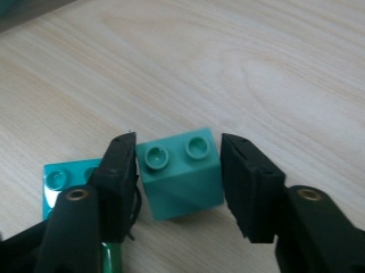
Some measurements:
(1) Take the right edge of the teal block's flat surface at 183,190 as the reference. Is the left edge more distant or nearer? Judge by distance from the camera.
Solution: Nearer
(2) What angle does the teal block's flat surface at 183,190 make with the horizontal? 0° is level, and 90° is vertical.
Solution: 37°
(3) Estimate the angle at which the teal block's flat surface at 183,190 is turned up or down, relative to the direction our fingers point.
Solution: Down by 3°
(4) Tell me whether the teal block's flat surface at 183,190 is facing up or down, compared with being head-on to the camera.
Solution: Down
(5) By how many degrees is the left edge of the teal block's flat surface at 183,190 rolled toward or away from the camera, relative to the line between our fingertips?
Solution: Toward by 9°
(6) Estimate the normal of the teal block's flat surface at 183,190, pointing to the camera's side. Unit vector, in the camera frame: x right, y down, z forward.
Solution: (0.25, 0.35, -0.90)
